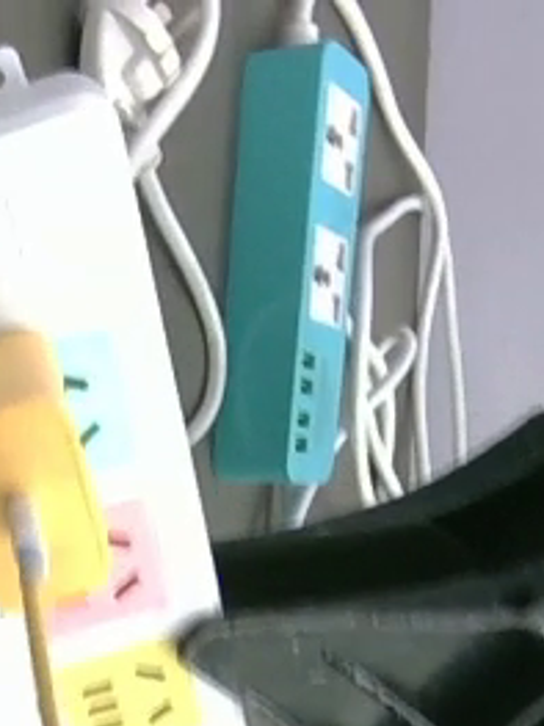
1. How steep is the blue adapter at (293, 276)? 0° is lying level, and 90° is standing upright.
2°
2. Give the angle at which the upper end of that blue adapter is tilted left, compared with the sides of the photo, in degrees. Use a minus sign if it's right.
-3
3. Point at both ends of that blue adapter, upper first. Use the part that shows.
(305, 43) and (282, 483)
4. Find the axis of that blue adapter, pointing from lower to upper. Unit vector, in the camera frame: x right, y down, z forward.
(0.02, -1.00, 0.05)
